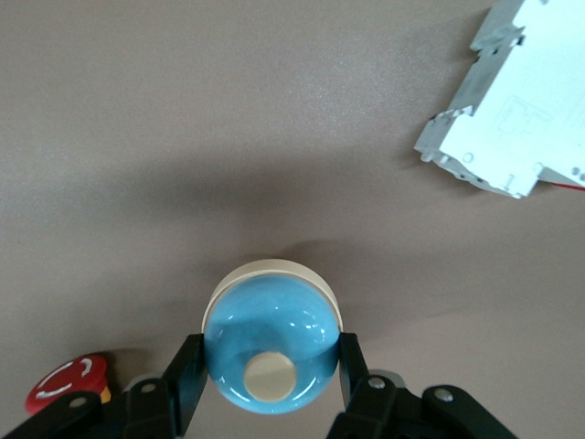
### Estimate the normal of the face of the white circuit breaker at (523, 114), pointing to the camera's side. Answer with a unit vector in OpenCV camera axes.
x=0.00, y=0.19, z=-0.98

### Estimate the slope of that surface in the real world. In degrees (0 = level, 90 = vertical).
2°

